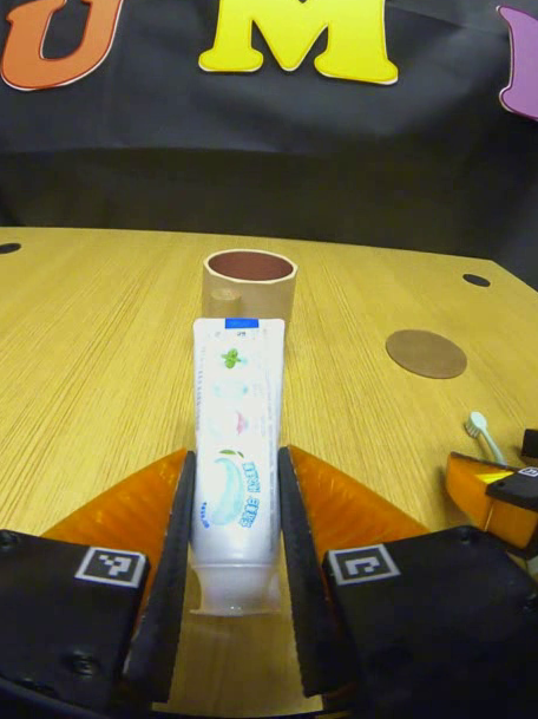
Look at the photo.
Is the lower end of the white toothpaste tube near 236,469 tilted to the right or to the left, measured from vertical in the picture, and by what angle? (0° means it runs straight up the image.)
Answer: 2 degrees to the left
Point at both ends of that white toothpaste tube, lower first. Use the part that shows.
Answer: 230,615 and 241,318
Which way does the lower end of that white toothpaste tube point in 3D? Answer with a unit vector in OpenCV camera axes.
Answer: (0.01, 0.93, -0.37)
